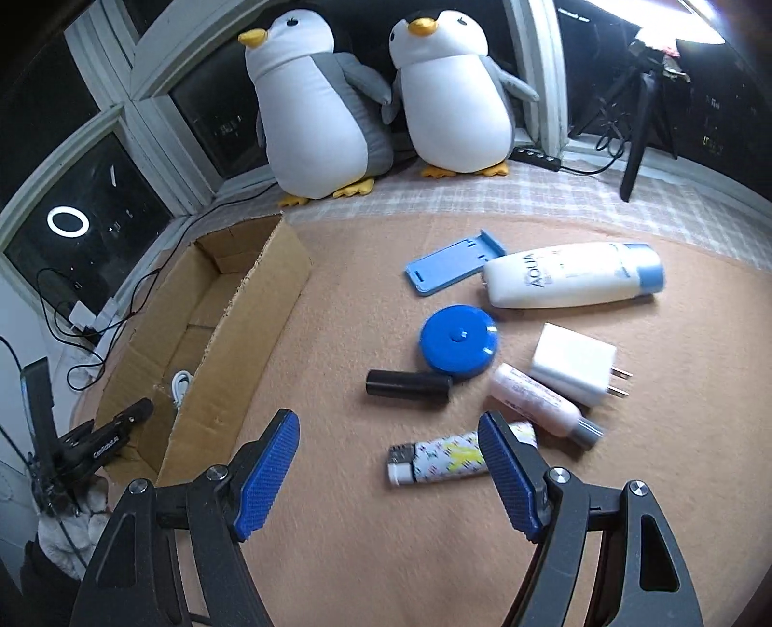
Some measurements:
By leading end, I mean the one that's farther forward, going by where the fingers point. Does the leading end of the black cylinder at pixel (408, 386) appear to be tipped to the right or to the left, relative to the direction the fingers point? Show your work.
Ends: left (365, 382); right (451, 388)
Axis, right to left (right, down, forward): [-0.95, 0.00, 0.32]
Fingers: [0.00, -0.18, 0.98]
Result: To the left
